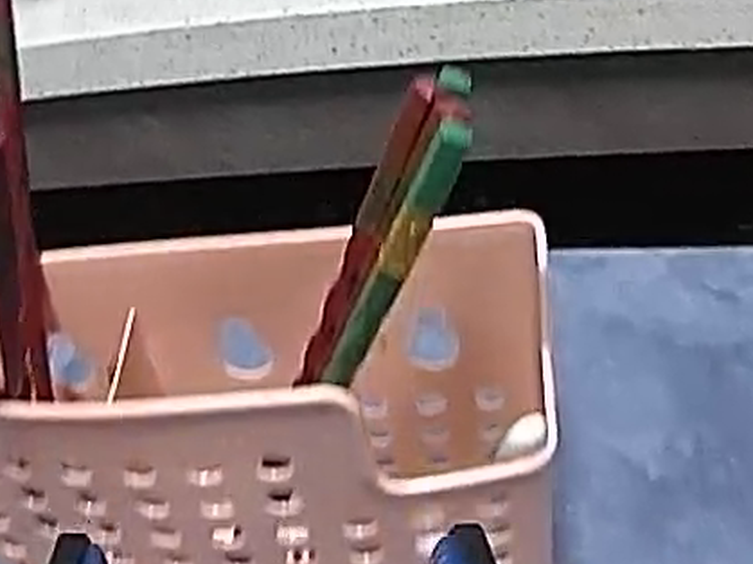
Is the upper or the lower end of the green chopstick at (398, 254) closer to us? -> the upper end
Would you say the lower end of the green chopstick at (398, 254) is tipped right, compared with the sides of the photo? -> no
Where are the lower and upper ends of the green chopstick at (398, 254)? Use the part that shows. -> (335, 387) and (461, 120)
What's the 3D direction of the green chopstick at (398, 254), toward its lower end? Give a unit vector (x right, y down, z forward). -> [-0.33, 0.71, 0.62]
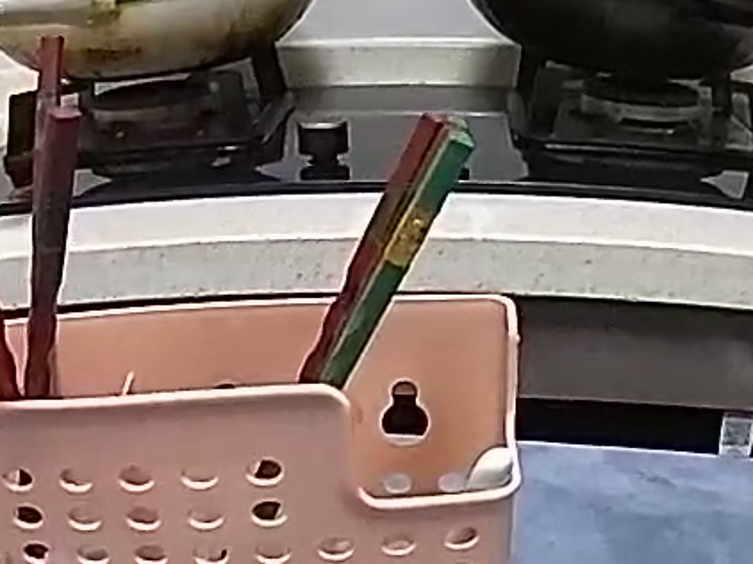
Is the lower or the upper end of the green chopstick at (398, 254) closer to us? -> the upper end
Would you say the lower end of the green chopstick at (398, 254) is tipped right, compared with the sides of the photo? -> no
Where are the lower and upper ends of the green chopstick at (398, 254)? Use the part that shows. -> (330, 387) and (467, 124)
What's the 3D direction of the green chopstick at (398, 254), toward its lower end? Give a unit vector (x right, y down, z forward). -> [-0.42, 0.84, 0.35]
